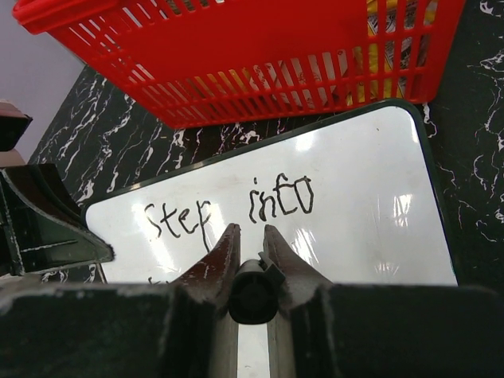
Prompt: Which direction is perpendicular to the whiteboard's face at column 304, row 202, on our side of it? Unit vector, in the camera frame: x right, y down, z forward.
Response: [-0.28, 0.10, -0.96]

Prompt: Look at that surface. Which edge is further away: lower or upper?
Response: lower

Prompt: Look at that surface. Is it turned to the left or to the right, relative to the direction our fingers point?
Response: left

